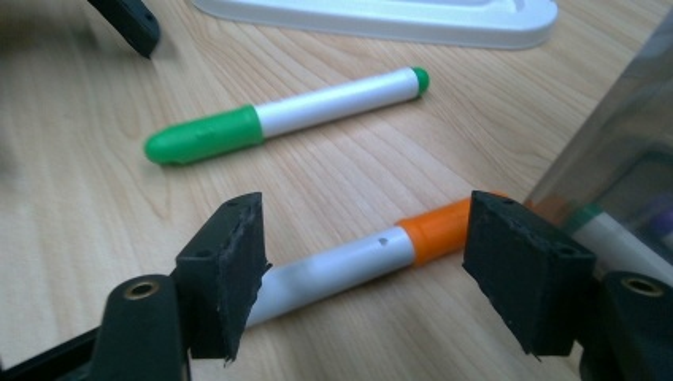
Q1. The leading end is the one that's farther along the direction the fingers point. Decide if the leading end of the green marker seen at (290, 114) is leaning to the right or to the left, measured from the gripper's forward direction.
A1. To the right.

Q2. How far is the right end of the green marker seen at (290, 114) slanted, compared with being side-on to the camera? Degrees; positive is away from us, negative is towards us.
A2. 16

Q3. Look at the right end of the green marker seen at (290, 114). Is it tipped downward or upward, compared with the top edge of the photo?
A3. Upward.

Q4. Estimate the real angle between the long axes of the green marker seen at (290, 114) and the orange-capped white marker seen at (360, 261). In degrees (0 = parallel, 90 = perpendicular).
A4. 4 degrees.

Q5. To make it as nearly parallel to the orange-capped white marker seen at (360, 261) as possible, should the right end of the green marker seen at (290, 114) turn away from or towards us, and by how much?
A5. Turn it towards us by 4 degrees.

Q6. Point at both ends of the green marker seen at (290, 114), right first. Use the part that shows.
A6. (428, 77) and (145, 153)

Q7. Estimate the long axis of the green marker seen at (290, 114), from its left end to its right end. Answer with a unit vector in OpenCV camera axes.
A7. x=0.90, y=-0.32, z=0.29

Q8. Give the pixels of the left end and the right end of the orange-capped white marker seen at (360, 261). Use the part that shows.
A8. (241, 305) and (477, 217)

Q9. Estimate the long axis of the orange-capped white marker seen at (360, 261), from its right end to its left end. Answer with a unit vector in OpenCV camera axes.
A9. x=-0.93, y=0.29, z=-0.23

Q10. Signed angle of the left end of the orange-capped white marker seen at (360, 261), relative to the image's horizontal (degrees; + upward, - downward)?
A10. -20

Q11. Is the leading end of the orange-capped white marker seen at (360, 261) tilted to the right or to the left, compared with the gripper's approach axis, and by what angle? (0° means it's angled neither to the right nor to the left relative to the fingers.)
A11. To the right by 72 degrees.

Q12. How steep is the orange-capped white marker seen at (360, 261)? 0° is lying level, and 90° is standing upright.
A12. 1 degree.

